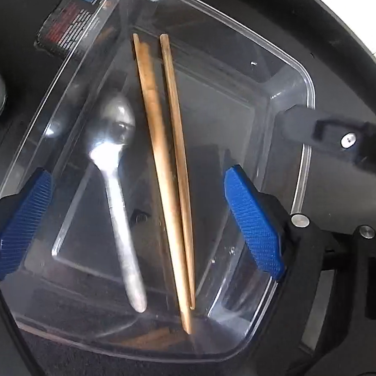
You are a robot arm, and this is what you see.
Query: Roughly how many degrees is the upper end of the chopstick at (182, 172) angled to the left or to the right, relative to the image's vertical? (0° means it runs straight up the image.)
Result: 6 degrees to the left
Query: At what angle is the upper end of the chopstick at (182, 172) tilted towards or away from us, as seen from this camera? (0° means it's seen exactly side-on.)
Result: 4 degrees towards us
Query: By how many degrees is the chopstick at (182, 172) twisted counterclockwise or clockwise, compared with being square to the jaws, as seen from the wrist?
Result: 7 degrees counterclockwise
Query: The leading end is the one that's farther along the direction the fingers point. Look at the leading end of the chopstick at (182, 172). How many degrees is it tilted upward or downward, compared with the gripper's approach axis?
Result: 61 degrees upward
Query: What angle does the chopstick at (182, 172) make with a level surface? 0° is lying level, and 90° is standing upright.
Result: 2 degrees
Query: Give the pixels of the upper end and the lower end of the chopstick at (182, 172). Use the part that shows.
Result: (163, 34) and (192, 309)
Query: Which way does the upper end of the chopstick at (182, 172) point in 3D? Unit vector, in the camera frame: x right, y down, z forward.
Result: x=-0.11, y=-0.99, z=-0.11
